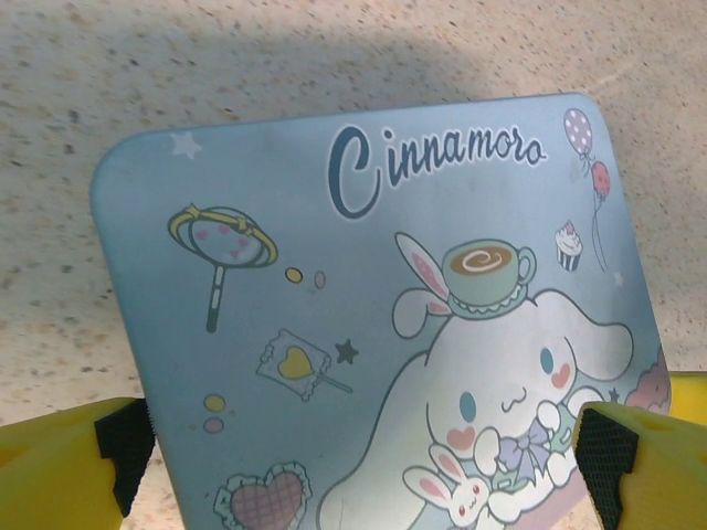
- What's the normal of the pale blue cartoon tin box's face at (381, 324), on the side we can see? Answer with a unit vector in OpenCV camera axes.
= x=0.46, y=-0.11, z=-0.88
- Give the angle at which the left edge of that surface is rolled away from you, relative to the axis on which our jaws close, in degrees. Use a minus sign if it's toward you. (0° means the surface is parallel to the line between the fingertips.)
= -29
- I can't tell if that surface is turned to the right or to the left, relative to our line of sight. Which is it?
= right
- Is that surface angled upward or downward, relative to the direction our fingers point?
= up
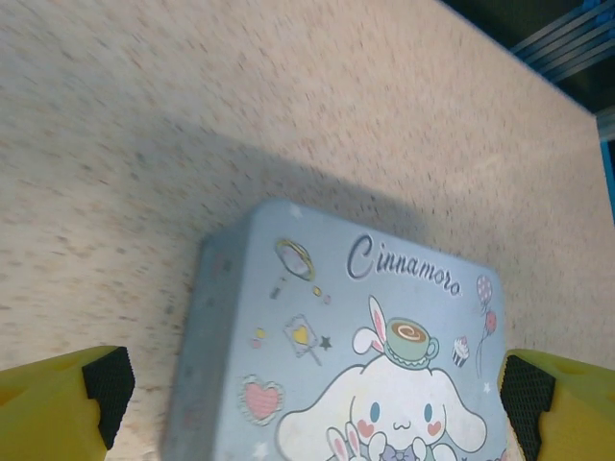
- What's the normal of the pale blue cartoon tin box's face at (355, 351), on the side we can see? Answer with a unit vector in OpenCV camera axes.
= x=0.54, y=-0.17, z=-0.82
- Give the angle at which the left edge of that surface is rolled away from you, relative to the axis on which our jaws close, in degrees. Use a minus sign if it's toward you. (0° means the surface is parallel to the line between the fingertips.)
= -34
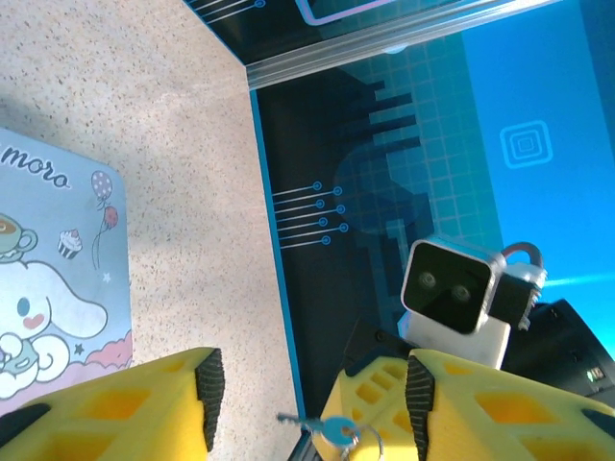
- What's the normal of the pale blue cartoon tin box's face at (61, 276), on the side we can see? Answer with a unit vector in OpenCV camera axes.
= x=0.95, y=-0.16, z=-0.26
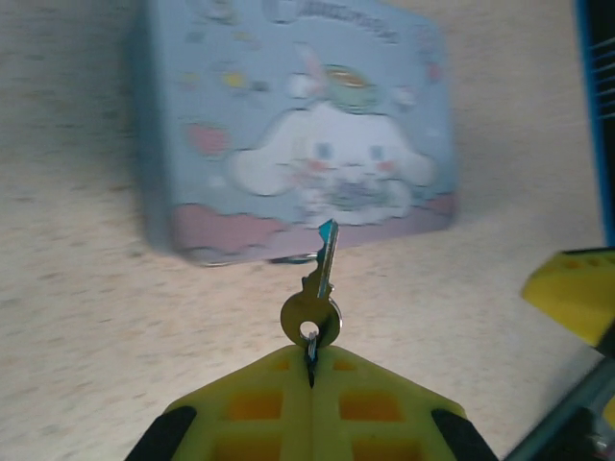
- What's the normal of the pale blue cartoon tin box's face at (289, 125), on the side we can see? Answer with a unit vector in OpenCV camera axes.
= x=0.56, y=-0.03, z=-0.83
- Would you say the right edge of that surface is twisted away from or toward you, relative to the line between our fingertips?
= away
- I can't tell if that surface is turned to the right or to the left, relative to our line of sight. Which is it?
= right
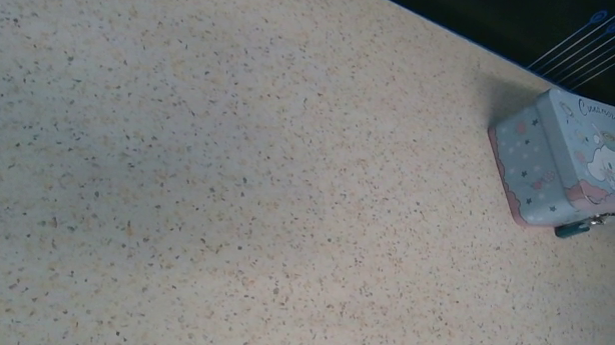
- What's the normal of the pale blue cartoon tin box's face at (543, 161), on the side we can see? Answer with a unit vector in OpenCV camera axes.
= x=-0.89, y=-0.07, z=-0.44
